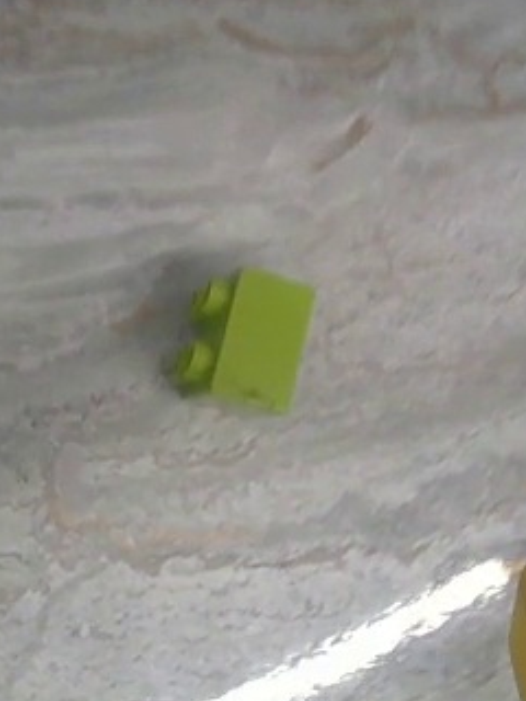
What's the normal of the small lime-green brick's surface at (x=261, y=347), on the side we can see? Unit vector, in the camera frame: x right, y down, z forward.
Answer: (0.28, -0.08, -0.96)
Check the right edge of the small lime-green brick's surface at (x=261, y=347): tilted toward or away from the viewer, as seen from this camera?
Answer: Away.
